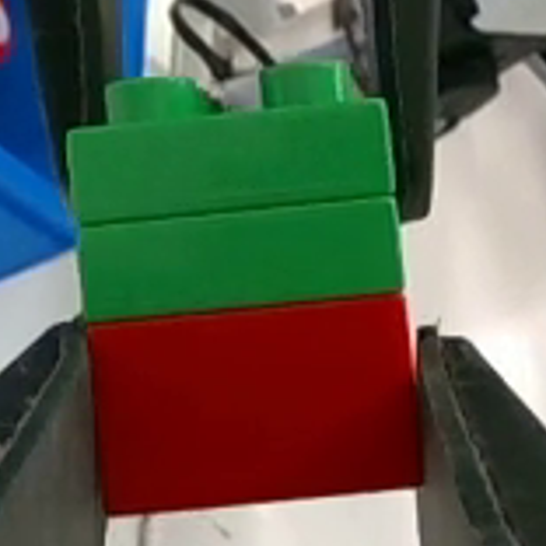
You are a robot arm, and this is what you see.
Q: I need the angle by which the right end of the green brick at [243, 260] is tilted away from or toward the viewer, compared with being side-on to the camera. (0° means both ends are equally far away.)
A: 4 degrees toward the viewer
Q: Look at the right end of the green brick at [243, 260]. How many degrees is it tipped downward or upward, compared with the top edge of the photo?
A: 7 degrees upward
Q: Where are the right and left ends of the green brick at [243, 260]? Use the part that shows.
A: [401, 241] and [82, 279]
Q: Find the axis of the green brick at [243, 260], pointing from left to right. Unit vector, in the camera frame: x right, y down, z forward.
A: (0.99, -0.12, -0.05)
